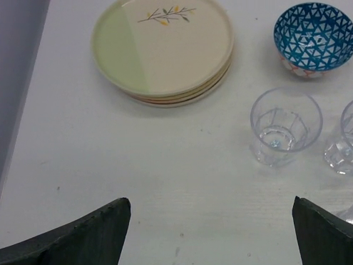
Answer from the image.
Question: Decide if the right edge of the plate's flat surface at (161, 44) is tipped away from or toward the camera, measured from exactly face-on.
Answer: toward

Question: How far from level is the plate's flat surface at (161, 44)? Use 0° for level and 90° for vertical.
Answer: 3°

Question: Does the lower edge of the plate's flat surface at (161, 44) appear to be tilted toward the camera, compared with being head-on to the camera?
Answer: yes

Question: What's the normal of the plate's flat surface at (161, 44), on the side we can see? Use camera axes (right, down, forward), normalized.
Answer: (-0.16, -0.45, -0.88)

